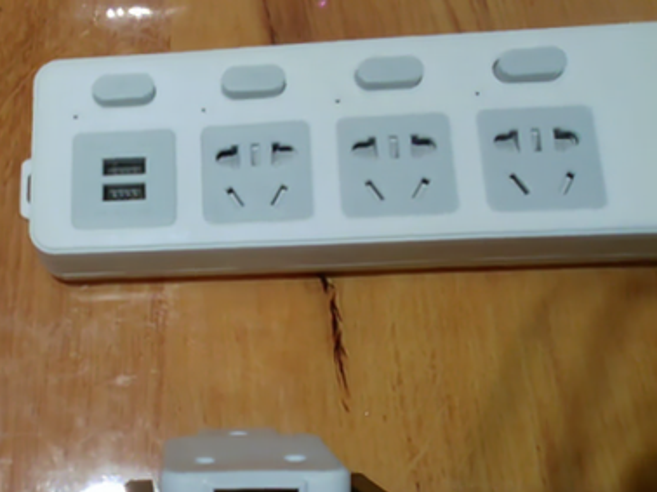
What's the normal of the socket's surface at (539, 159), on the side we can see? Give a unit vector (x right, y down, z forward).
[0.13, -0.32, -0.94]

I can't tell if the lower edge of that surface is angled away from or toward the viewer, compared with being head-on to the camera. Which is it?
Toward.

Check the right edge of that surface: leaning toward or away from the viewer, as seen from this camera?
Away.

